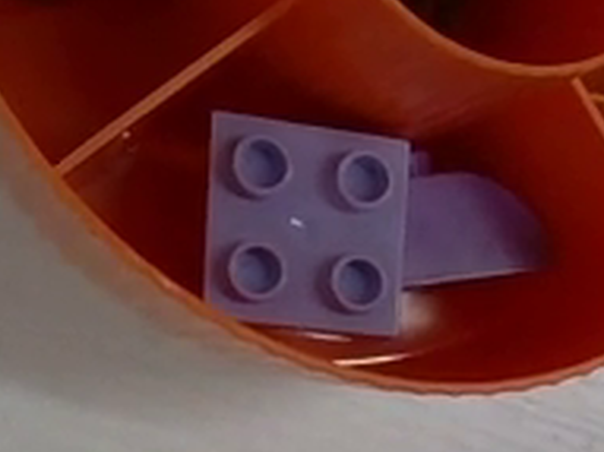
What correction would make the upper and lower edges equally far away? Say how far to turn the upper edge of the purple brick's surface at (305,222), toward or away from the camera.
turn it 9 deg toward the camera

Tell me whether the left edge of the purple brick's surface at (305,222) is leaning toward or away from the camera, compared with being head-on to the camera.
toward

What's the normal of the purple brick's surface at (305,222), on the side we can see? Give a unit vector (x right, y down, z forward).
[0.15, -0.15, -0.98]

